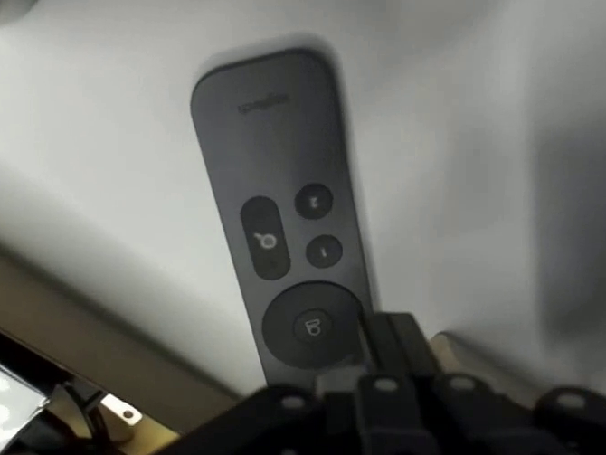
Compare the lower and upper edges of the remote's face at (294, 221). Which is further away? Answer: the lower edge
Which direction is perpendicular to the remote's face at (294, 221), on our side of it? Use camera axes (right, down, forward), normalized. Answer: x=0.13, y=0.40, z=-0.91
